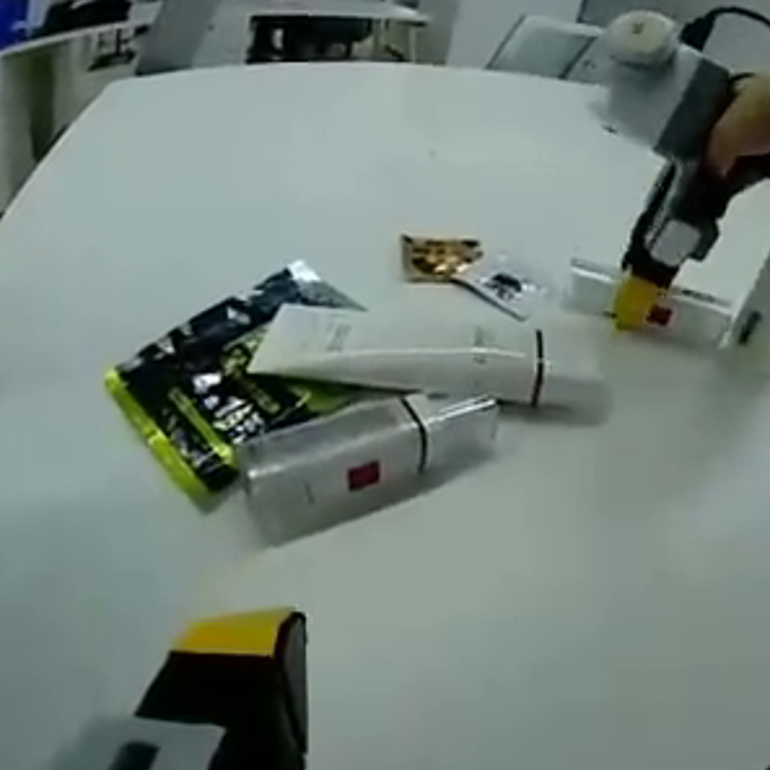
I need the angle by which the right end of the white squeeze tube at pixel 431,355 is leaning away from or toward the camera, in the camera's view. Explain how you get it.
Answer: Ends: right 611,374; left 253,336
Axis, left to right (right, down, forward): (0.98, 0.10, -0.17)
Result: toward by 6 degrees
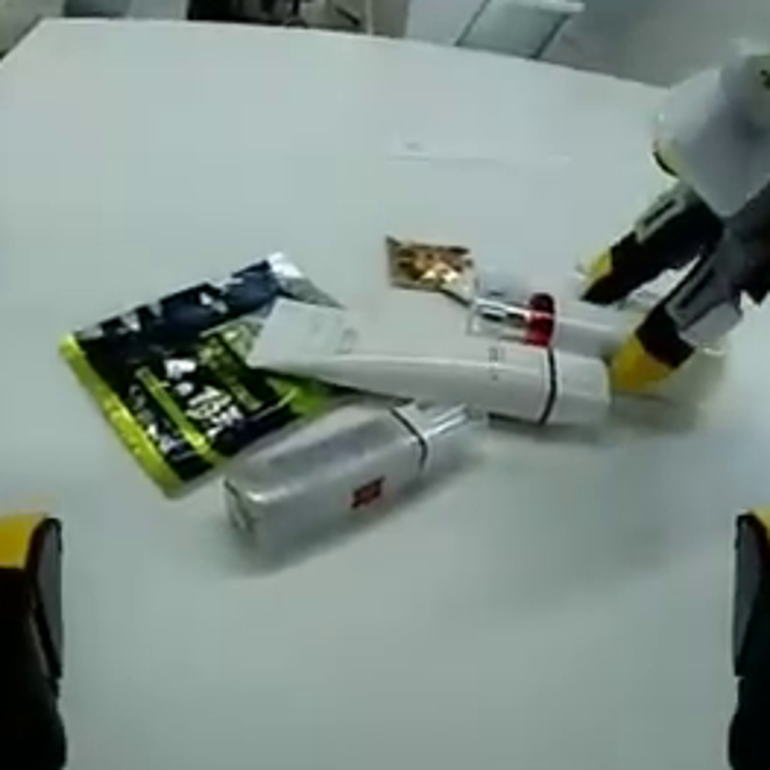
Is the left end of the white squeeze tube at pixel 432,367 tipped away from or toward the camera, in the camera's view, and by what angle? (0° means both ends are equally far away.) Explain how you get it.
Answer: Ends: left 255,331; right 609,396
Axis, right to left (right, down, forward): (-0.98, -0.19, 0.06)
Result: 0 degrees
